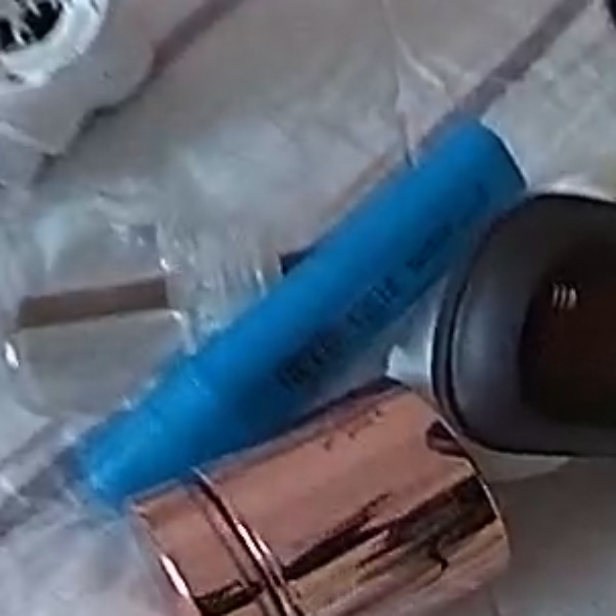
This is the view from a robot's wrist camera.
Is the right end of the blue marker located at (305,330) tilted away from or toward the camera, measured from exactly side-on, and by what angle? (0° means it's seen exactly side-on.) away by 5 degrees
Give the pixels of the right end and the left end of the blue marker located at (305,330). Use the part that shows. (505,145) and (91,498)
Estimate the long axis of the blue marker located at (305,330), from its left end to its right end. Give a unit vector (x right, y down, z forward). x=0.74, y=-0.67, z=0.10
